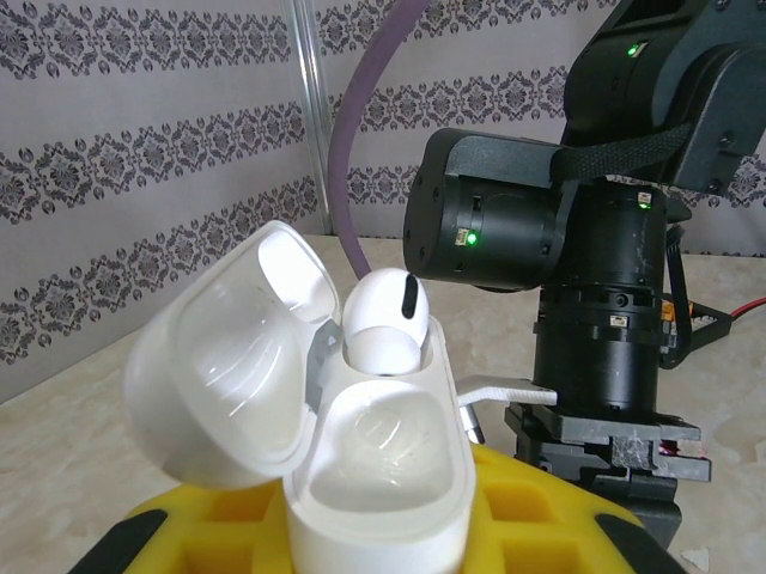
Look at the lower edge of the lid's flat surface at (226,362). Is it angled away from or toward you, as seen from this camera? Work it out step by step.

Normal (right, down, forward): (0.79, -0.54, -0.30)
Result: Toward

